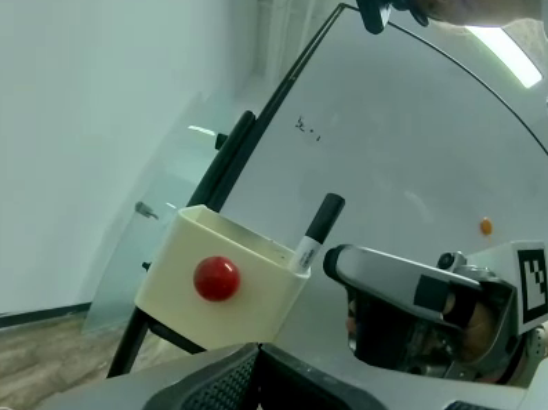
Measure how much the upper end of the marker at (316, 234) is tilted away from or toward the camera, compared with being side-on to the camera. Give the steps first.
Ends: upper (339, 196); lower (293, 271)
Axis, lower to upper (right, down, forward): [0.53, -0.81, 0.26]
Result: away by 15 degrees

